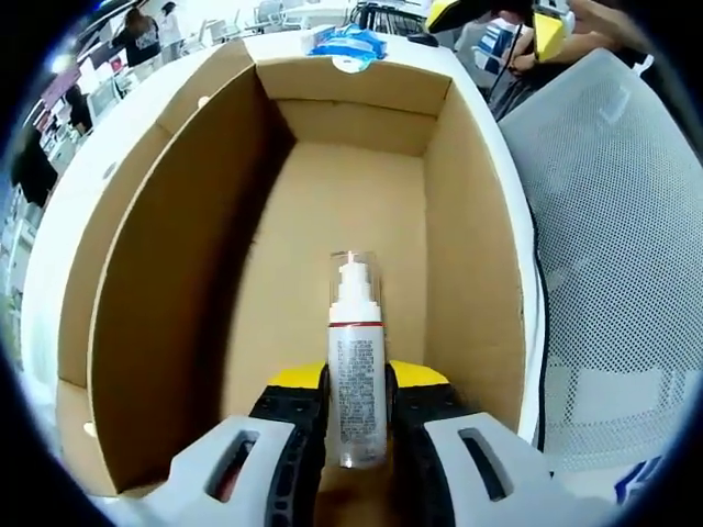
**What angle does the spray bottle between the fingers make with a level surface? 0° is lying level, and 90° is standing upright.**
7 degrees.

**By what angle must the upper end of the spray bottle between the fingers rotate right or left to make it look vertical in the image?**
Turn it 3 degrees right.

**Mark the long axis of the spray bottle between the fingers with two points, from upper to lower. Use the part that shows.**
x=352, y=251 and x=363, y=468

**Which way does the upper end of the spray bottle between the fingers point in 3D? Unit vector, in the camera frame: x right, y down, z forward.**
x=-0.03, y=-0.88, z=0.48

